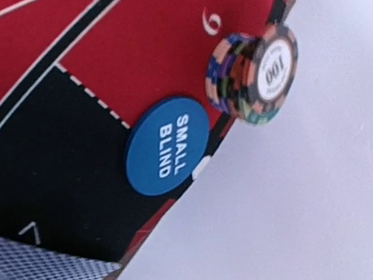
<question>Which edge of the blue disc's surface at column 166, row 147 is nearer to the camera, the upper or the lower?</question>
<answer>the upper edge</answer>
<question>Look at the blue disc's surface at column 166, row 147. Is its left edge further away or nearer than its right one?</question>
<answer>nearer</answer>
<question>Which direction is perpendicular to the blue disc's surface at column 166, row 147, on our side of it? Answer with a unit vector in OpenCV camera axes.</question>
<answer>[0.66, 0.41, -0.63]</answer>
